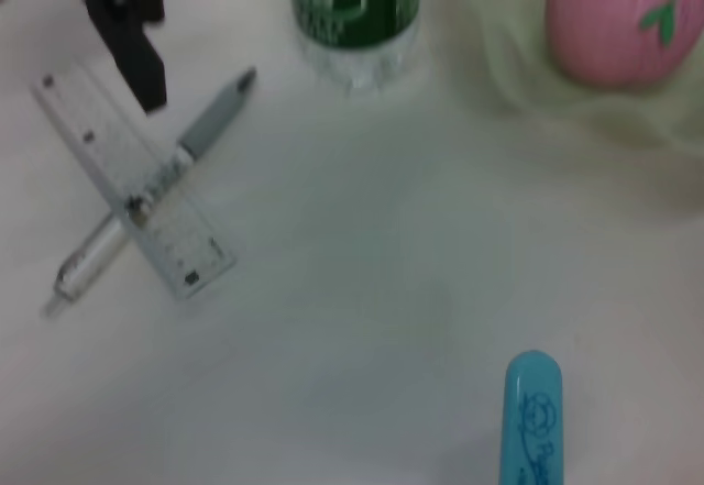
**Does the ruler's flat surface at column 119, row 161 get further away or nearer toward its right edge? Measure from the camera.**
nearer

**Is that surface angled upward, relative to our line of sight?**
yes

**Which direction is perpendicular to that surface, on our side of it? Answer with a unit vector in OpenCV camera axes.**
(-0.07, -0.44, -0.90)

